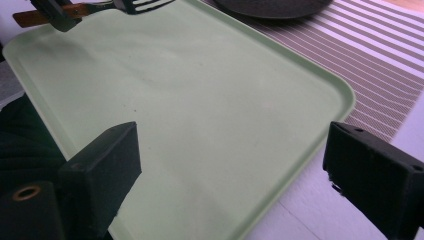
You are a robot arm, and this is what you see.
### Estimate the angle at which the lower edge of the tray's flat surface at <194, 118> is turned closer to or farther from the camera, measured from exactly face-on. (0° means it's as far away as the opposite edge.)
Closer to the camera by 34°.

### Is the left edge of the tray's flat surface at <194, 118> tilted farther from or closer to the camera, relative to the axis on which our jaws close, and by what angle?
Farther from the camera by 2°.

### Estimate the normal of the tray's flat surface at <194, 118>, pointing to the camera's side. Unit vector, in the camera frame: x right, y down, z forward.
[-0.02, -0.56, -0.83]

